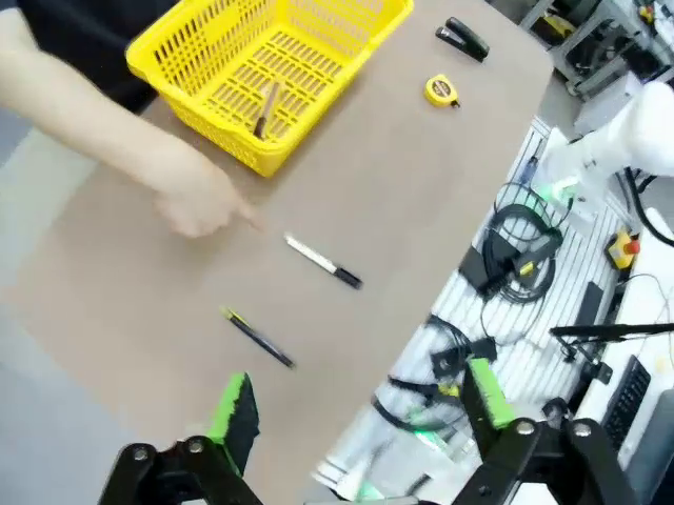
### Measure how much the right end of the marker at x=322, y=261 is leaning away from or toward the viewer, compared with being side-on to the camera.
away by 1°

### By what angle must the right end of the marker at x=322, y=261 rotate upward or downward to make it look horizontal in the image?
turn it up by 32°

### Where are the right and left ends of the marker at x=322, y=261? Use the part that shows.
x=360, y=286 and x=283, y=237

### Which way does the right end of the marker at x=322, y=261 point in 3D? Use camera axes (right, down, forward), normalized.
(0.84, 0.54, 0.03)

